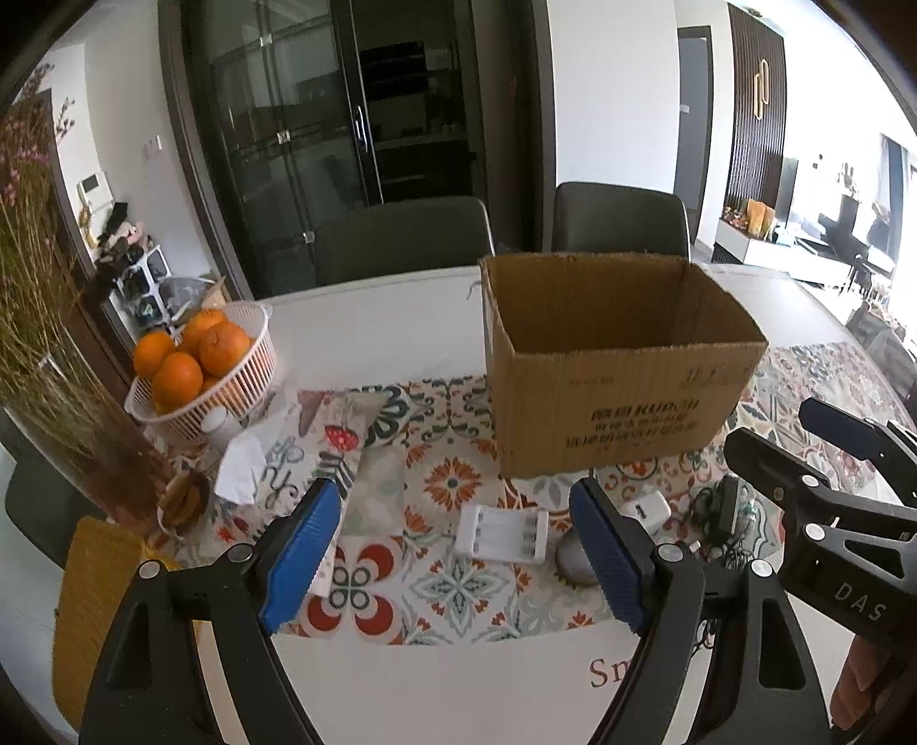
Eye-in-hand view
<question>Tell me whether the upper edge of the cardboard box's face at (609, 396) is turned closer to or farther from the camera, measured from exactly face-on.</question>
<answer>closer to the camera</answer>
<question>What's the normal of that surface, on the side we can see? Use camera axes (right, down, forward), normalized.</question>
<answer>x=0.04, y=0.69, z=-0.72</answer>
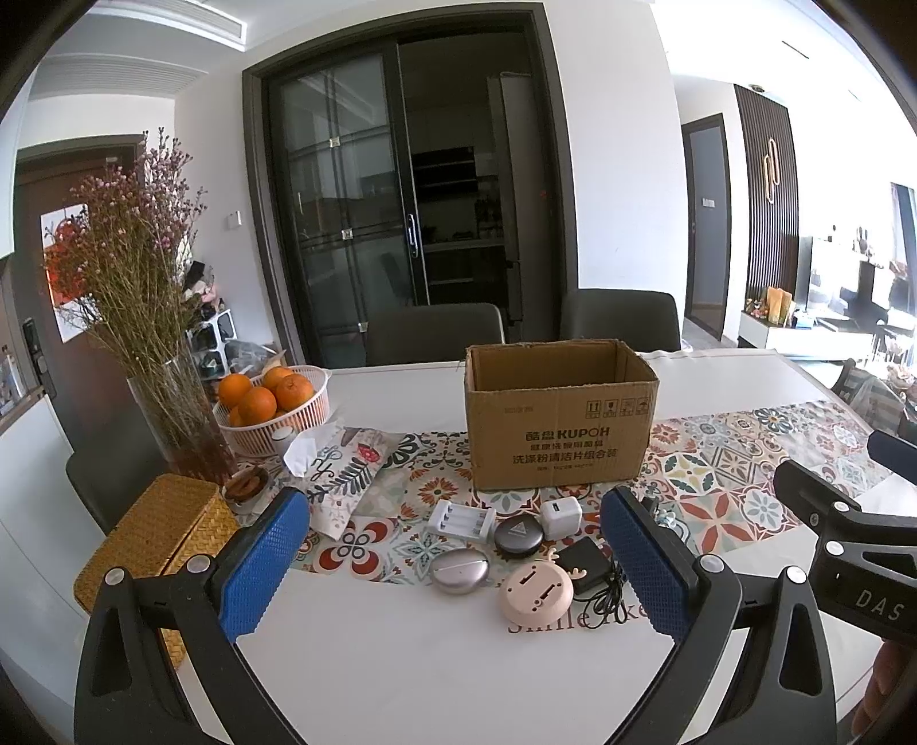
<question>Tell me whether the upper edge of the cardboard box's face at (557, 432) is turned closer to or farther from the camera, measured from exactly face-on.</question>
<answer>closer to the camera</answer>
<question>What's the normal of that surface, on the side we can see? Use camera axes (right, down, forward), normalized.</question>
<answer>x=-0.10, y=0.45, z=-0.89</answer>
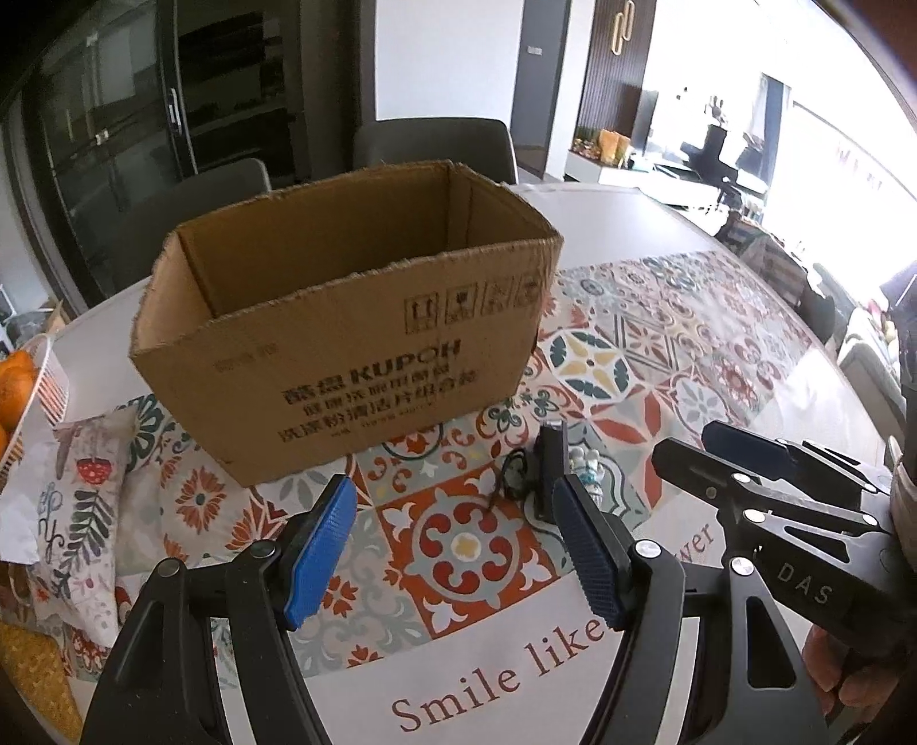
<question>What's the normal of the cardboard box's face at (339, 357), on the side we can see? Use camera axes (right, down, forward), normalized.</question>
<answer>x=0.40, y=0.73, z=-0.55</answer>
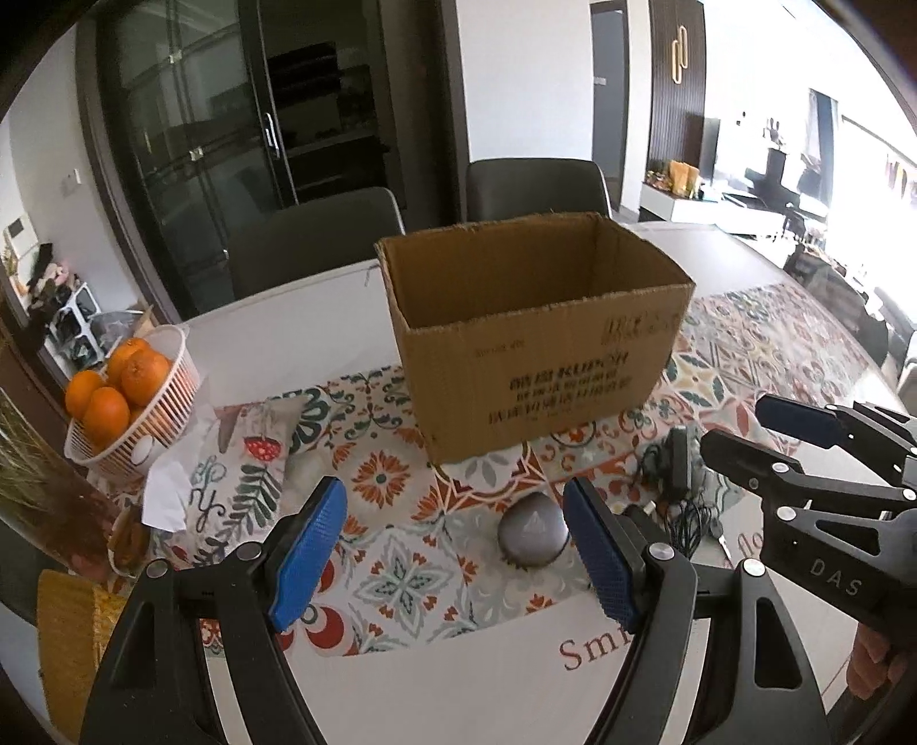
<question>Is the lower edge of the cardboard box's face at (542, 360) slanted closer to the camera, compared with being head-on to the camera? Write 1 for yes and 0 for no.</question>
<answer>0</answer>
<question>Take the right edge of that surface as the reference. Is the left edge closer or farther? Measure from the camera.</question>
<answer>closer</answer>
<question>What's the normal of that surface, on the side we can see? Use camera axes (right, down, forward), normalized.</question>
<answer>x=0.25, y=0.69, z=-0.68</answer>
